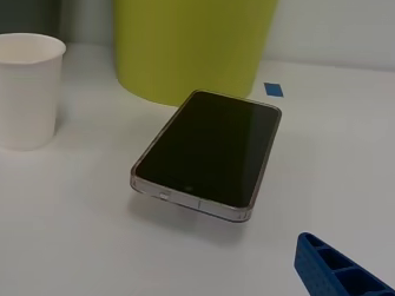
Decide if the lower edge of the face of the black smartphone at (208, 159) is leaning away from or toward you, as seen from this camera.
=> toward
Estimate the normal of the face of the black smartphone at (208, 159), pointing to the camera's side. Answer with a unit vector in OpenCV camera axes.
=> (0.15, -0.85, -0.51)
